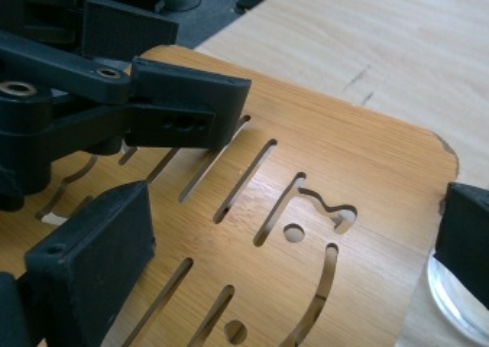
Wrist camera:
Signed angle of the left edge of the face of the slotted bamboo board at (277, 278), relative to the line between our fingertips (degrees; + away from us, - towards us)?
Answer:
8
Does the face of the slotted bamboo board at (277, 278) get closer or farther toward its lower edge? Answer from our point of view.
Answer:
Closer.
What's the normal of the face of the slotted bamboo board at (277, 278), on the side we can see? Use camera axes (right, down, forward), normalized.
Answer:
(-0.19, -0.45, -0.87)
